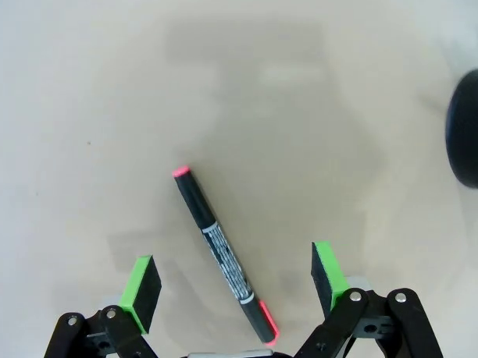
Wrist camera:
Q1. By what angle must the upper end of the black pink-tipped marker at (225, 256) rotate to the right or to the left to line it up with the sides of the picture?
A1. Turn it 29° right

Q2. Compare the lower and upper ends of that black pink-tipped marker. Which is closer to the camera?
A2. Upper

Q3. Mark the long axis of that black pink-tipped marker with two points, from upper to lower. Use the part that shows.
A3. (178, 168) and (275, 343)

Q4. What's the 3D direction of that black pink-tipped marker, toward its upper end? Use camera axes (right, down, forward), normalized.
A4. [-0.41, -0.88, -0.26]

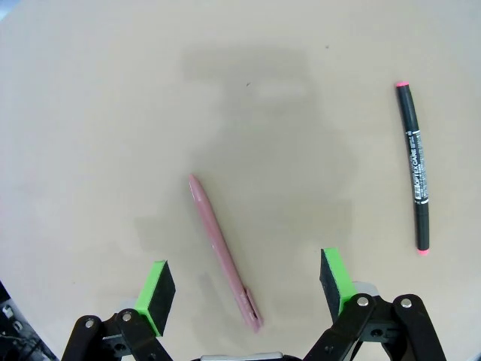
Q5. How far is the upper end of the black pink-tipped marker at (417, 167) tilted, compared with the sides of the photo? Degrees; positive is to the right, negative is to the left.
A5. -7

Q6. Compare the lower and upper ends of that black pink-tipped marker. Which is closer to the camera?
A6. Upper

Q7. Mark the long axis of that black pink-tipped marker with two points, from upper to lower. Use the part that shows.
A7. (400, 82) and (423, 253)

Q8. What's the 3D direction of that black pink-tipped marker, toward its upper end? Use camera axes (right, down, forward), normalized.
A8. [-0.31, -0.92, -0.22]

